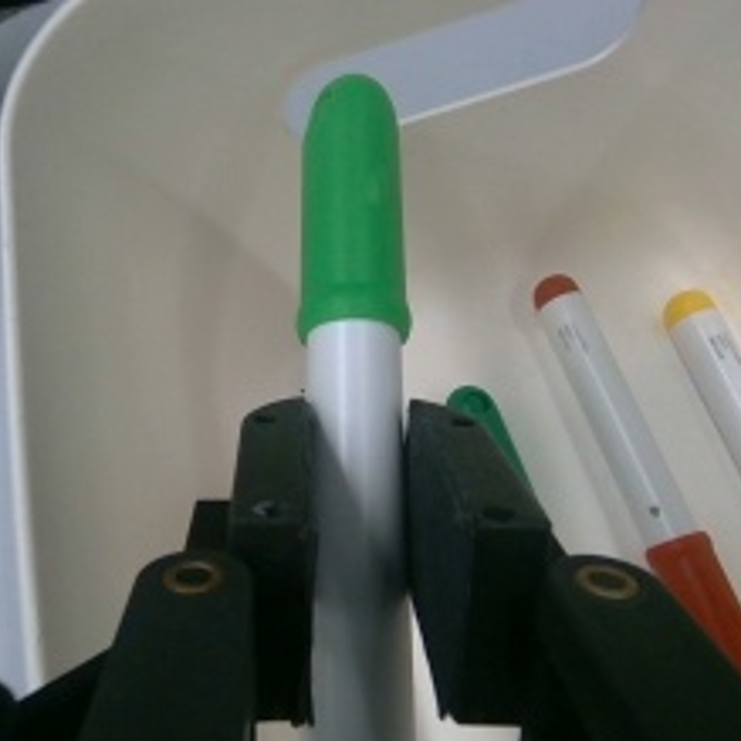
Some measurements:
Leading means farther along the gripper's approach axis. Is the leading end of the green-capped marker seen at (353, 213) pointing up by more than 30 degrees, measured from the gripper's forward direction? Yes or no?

yes

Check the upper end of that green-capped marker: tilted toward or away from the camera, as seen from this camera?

away

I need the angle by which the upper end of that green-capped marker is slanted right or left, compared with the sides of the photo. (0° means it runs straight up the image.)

0 degrees

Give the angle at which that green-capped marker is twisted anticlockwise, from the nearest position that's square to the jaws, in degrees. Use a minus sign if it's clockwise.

-2

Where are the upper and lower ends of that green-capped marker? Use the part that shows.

(353, 76) and (353, 340)

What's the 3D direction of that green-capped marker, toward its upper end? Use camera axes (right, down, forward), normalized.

(-0.01, -0.92, 0.39)

